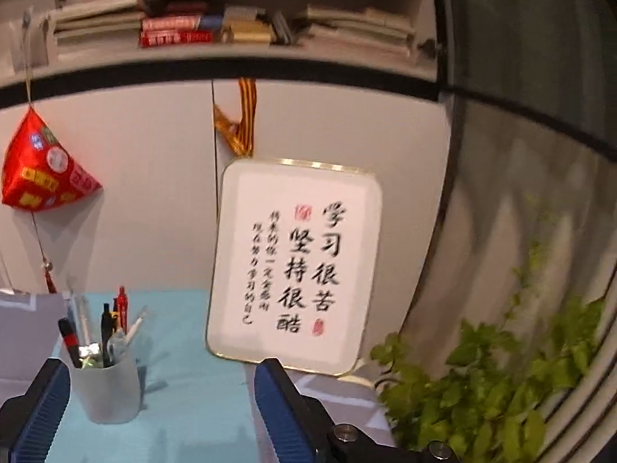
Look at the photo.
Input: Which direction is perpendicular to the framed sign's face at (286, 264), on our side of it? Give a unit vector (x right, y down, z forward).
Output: [0.04, 0.00, -1.00]
